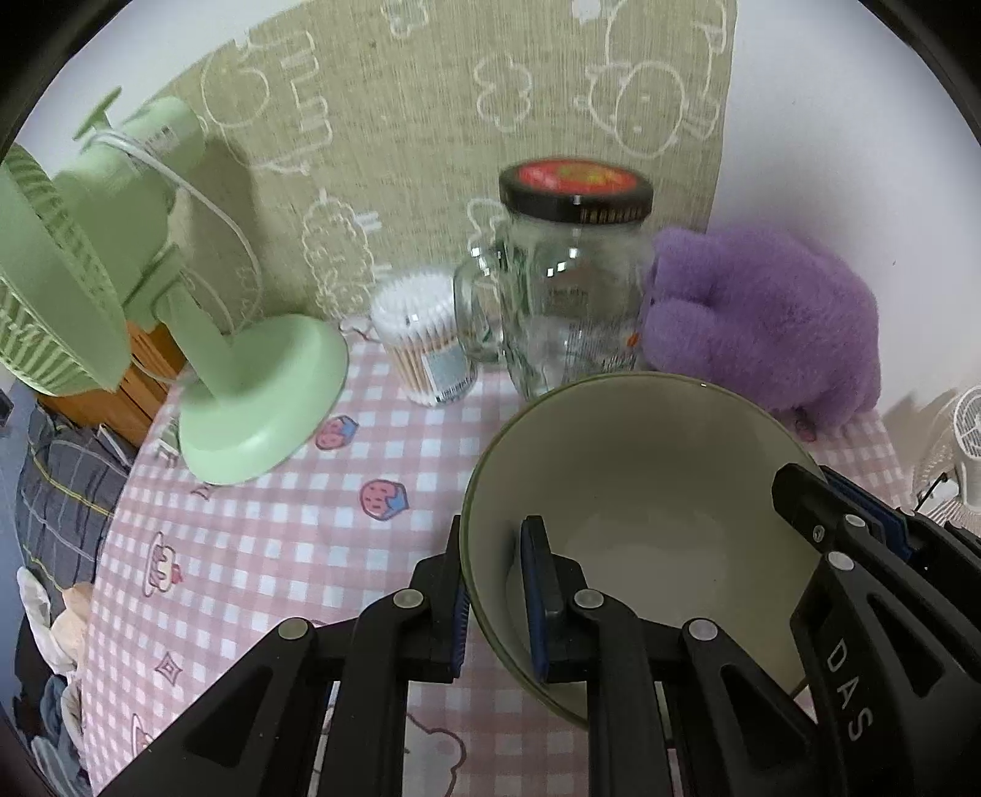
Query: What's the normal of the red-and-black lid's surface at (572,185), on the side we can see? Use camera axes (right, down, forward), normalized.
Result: (-0.09, -0.58, -0.81)
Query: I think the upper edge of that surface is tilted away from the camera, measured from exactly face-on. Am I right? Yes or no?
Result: yes
